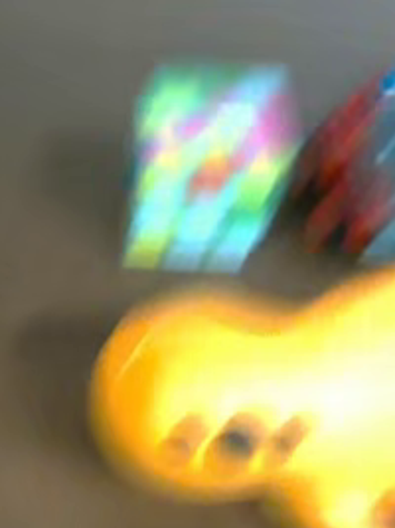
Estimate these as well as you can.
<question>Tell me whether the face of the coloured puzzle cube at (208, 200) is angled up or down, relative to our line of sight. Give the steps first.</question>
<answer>Normal (right, down, forward): [0.10, 0.70, -0.71]
Result: Down.</answer>
